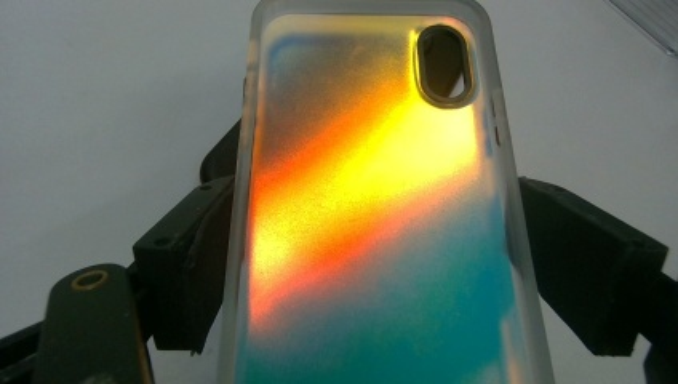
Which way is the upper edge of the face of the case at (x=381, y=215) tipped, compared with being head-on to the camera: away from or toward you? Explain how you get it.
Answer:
Normal (right, down, forward): x=0.05, y=-0.23, z=-0.97
Result: Away from me
